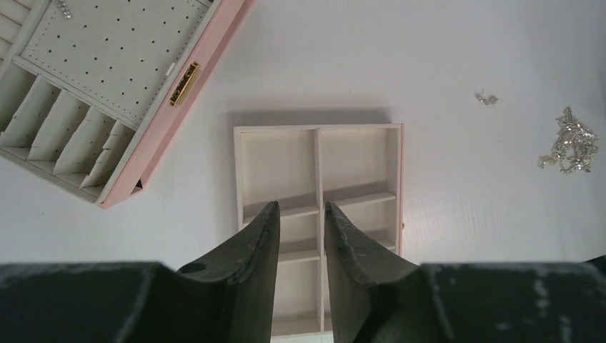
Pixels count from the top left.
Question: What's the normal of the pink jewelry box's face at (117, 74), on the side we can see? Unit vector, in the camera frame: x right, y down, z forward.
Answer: [0.11, 0.09, -0.99]

